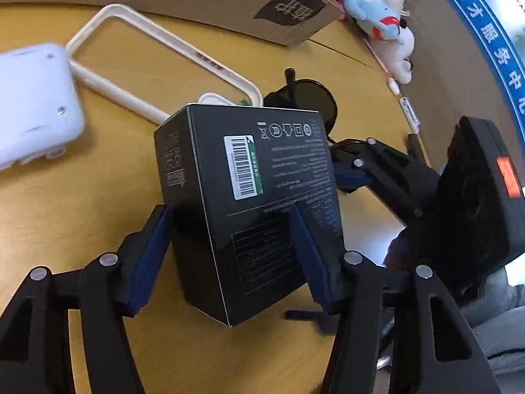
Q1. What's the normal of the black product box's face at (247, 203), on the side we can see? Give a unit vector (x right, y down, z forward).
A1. [0.64, -0.01, -0.77]

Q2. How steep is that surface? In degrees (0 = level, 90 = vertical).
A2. 13°.

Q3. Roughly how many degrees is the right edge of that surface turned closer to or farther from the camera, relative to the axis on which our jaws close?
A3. 32° farther.

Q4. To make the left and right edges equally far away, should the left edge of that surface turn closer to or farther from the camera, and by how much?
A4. Turn it 37° farther from the camera.

